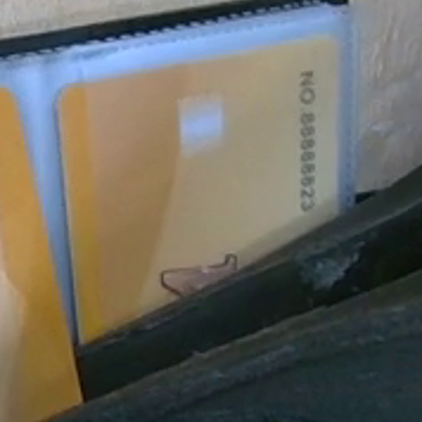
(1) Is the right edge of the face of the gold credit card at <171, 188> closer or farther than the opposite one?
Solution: Farther
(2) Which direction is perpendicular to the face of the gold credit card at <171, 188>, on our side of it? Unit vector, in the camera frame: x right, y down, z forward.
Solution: (0.66, 0.03, -0.75)
